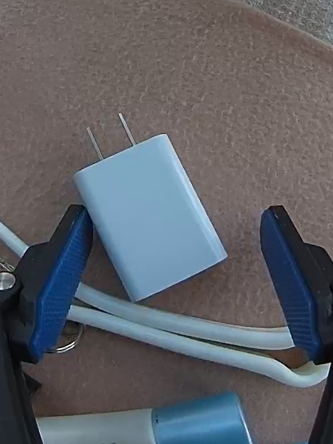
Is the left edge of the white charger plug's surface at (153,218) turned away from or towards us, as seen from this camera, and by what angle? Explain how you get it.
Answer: Normal (right, down, forward): [-0.01, -0.06, -1.00]
Result: away by 3°
